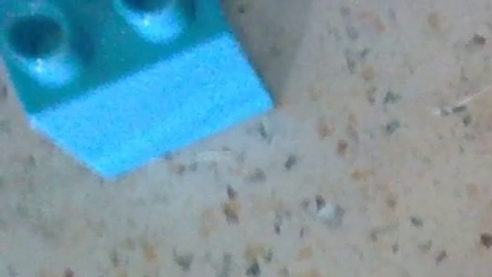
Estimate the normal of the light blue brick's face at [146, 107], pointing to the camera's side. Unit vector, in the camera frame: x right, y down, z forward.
(0.31, 0.76, -0.57)
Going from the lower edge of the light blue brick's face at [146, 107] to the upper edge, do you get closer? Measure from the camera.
Yes.
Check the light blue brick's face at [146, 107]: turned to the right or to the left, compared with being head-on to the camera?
To the right.
